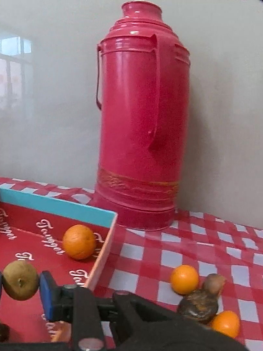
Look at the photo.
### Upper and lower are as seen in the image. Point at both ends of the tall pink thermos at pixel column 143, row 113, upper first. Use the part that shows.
column 135, row 0 and column 131, row 228

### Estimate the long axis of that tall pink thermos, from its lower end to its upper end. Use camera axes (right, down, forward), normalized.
[0.12, -0.95, -0.29]

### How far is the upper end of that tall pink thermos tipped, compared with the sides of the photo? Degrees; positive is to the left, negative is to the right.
-1

